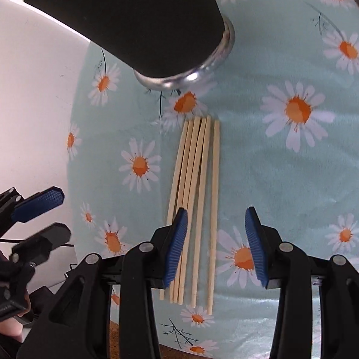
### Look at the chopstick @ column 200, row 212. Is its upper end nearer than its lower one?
yes

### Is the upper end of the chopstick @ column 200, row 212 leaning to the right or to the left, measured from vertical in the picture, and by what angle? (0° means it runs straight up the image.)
to the right by 5 degrees

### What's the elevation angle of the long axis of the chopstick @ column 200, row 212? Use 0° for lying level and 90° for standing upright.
0 degrees

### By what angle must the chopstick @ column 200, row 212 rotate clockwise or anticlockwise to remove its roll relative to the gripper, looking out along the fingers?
turn it anticlockwise by 5 degrees

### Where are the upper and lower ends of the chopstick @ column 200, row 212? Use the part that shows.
column 208, row 116 and column 193, row 307

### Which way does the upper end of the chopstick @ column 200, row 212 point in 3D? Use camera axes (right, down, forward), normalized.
[0.08, -0.99, -0.10]

